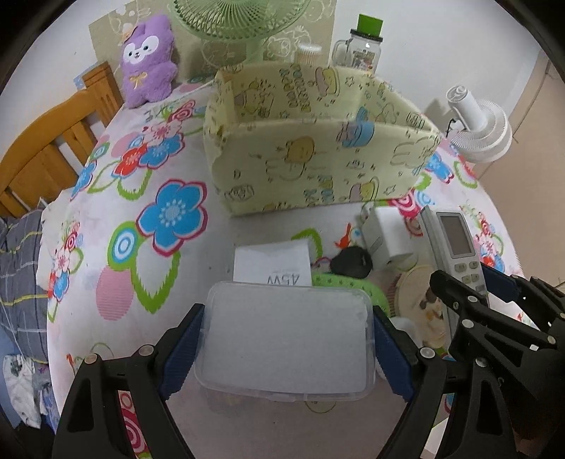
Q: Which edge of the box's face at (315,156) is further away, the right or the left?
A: The right edge
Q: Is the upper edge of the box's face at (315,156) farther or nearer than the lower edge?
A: Nearer
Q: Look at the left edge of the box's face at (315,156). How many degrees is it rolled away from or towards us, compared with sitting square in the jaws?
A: Towards us by 9 deg
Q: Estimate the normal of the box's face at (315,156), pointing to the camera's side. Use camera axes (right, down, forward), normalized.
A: x=0.15, y=0.87, z=-0.47
